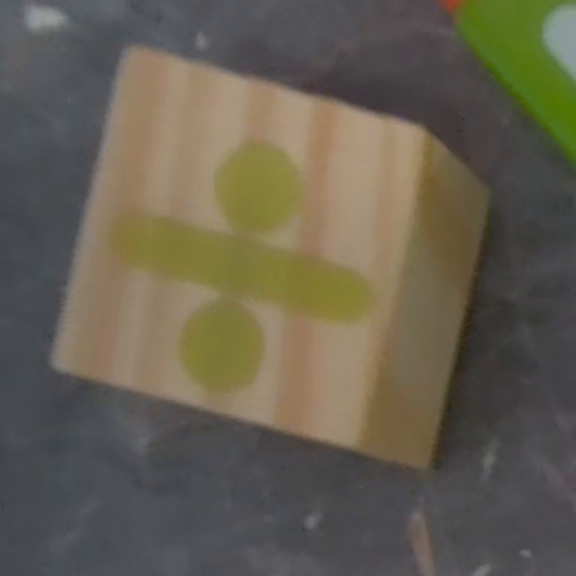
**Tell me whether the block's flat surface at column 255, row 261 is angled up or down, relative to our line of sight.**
up

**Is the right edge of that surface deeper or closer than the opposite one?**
closer

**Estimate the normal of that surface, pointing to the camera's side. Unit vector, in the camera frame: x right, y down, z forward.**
(-0.53, -0.27, -0.80)

